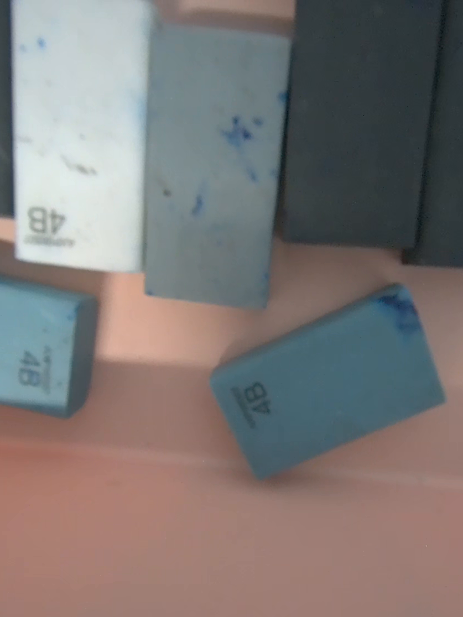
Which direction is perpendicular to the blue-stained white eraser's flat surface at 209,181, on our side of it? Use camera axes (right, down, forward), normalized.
x=-0.10, y=0.15, z=-0.98
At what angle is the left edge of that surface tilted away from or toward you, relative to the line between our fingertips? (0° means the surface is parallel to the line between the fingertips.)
Away by 1 degree
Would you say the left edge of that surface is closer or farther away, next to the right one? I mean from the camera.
Farther away
